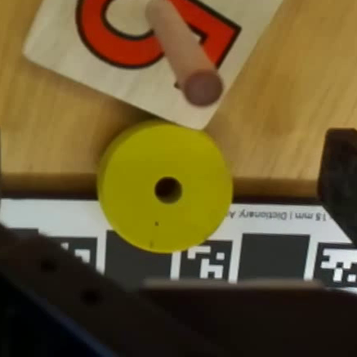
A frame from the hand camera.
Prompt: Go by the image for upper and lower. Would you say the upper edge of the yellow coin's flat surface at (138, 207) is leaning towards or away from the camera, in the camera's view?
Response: Towards the camera

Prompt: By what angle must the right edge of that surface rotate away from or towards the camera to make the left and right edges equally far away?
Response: Turn it 8° towards the camera

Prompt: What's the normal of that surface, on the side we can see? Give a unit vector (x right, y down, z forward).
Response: x=0.19, y=0.23, z=-0.95

